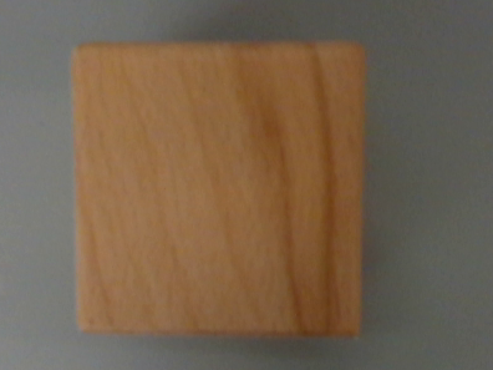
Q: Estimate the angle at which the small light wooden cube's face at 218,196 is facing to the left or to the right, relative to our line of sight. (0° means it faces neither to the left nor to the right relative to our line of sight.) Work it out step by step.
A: Normal (right, down, forward): x=-0.01, y=-0.03, z=-1.00
Result: 2° left.
